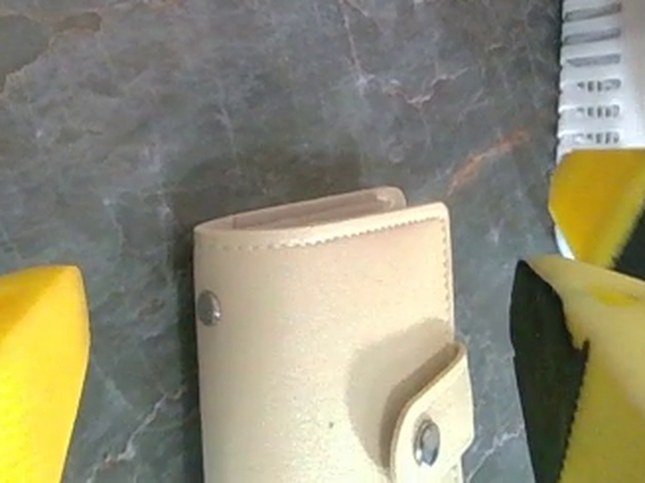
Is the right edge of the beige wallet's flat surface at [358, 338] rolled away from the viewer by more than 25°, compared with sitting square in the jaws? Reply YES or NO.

YES

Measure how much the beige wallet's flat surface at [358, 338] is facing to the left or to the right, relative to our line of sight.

right by 47°

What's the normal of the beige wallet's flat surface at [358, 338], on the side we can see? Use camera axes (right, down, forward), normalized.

[0.70, 0.06, -0.71]

